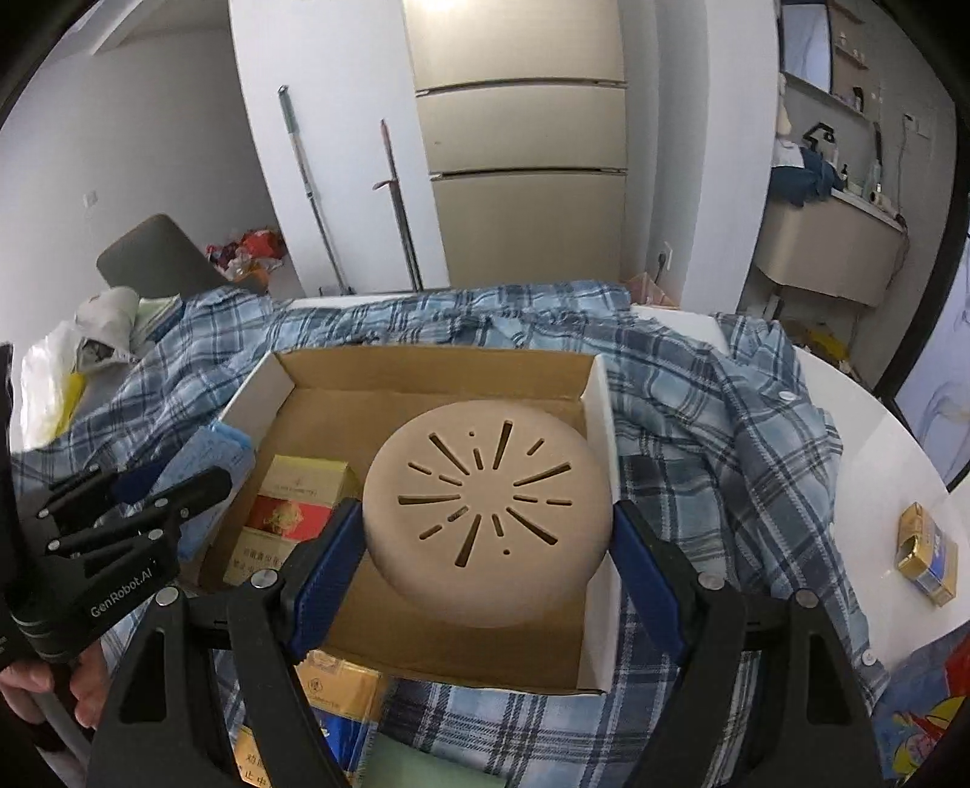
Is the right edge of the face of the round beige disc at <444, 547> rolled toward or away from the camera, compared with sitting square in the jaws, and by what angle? Toward the camera by 2°.
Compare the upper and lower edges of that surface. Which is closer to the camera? The lower edge.
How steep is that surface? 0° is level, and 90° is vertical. 6°.
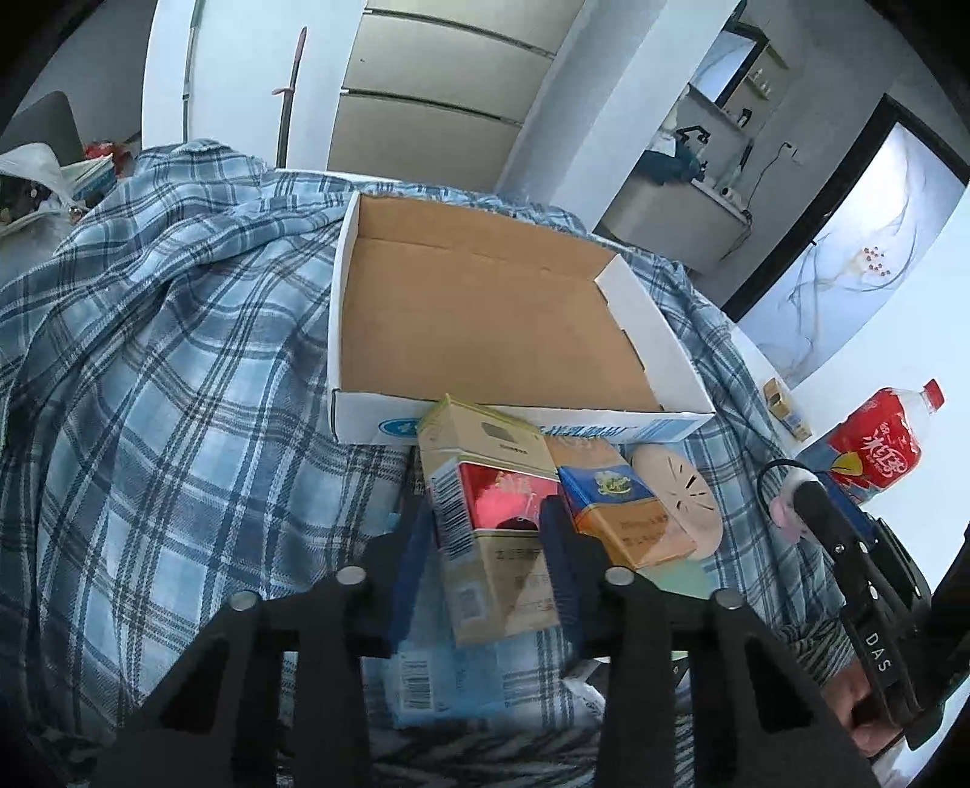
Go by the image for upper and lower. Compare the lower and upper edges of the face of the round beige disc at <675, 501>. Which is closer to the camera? The lower edge.
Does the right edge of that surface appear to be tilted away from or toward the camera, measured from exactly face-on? Away from the camera.
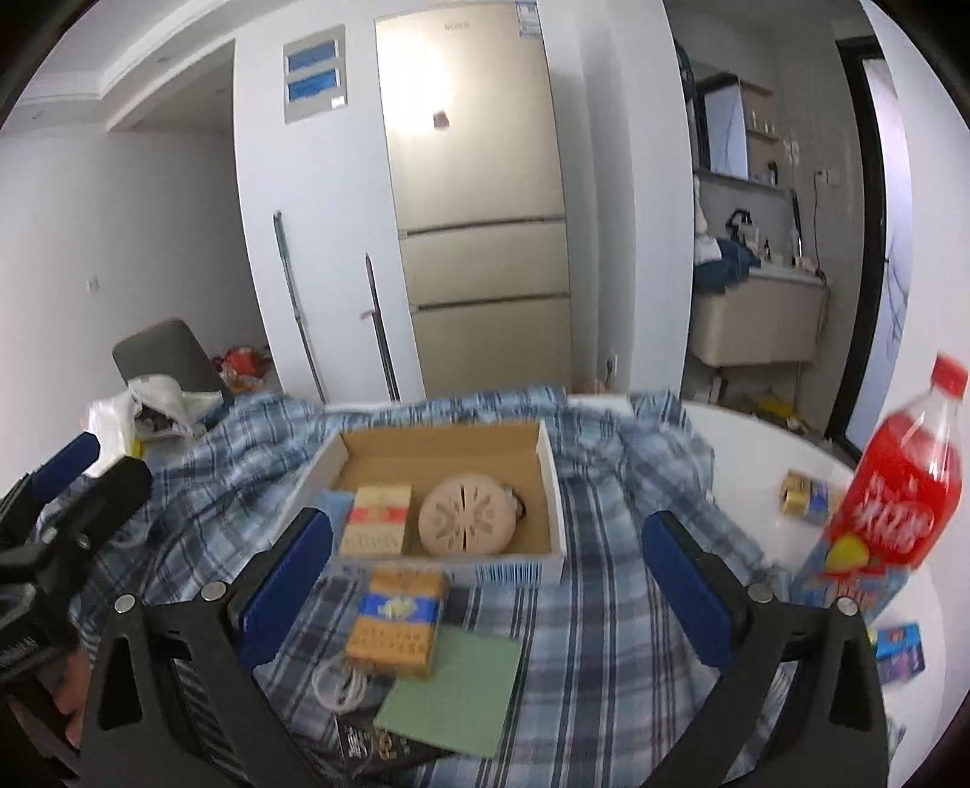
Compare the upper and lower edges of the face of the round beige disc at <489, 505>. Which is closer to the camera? The lower edge.
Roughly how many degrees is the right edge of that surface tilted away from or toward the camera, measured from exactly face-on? Toward the camera by 14°.
